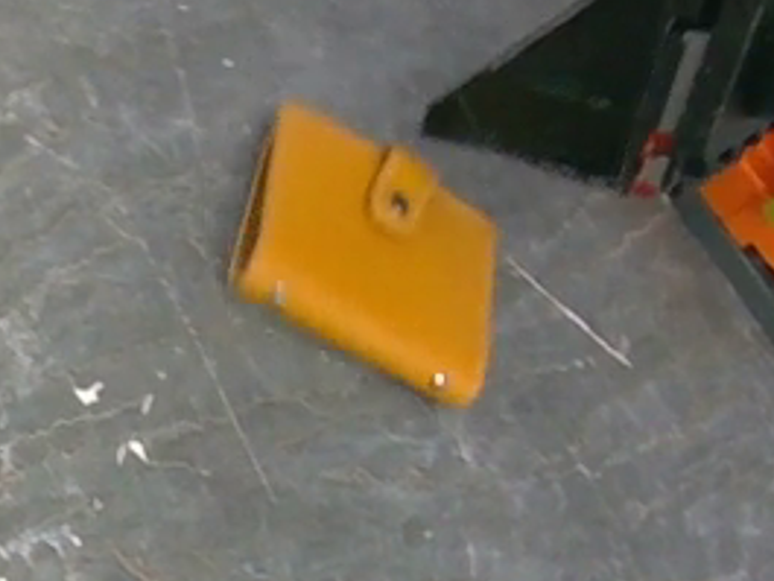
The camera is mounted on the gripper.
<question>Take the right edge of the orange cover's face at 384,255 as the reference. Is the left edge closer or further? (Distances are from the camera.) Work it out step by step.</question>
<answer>Normal (right, down, forward): [0.67, -0.41, -0.62]
Result: closer</answer>
